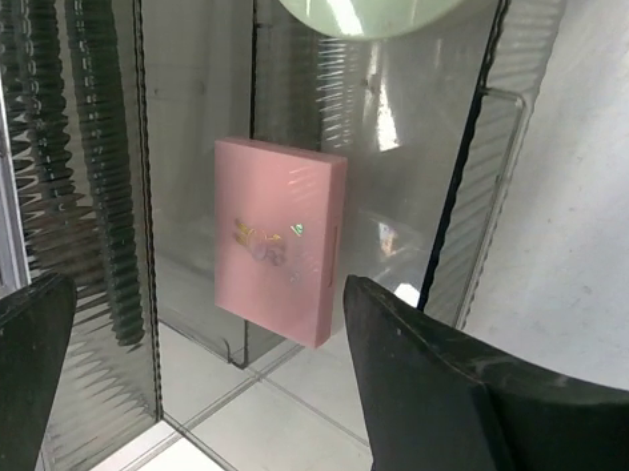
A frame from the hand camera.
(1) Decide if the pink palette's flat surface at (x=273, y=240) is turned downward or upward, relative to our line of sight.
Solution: Down.
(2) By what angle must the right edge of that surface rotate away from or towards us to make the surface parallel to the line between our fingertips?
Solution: Turn it 42° away from us.
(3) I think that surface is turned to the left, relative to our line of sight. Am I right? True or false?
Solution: True.
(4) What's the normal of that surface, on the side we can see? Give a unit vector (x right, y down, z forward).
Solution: x=-0.55, y=0.30, z=-0.78
